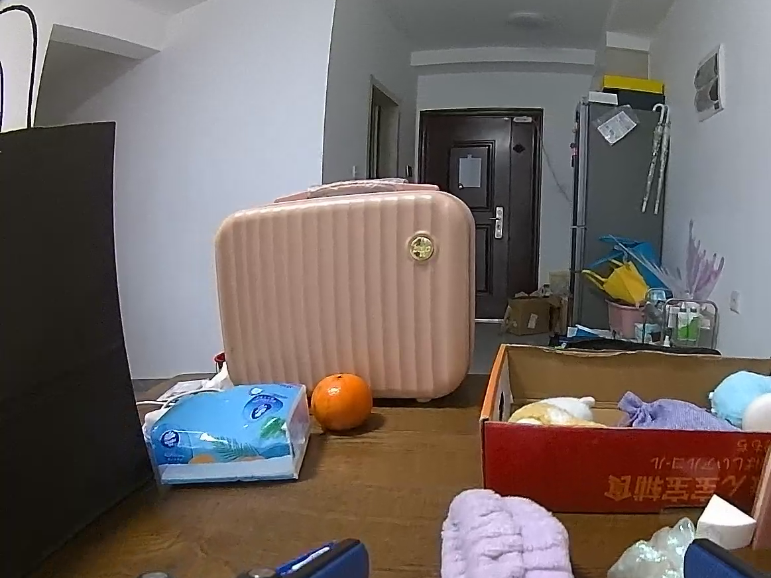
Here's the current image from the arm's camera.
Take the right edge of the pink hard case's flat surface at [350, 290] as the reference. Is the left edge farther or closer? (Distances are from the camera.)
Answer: farther
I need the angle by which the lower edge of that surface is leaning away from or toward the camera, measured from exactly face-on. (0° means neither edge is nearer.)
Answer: away from the camera by 7°
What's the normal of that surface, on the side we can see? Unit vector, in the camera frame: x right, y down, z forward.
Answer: [-0.24, 0.12, -0.96]
